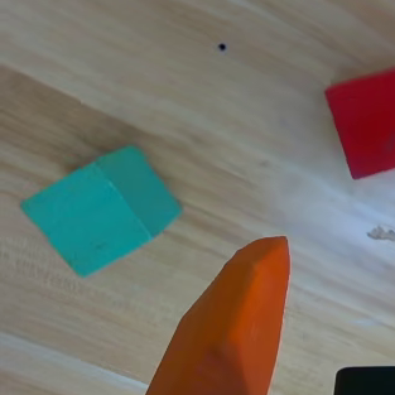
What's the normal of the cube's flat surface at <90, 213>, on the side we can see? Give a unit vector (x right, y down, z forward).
x=-0.27, y=0.29, z=-0.92
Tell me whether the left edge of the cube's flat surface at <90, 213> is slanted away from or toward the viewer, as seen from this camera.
away from the viewer
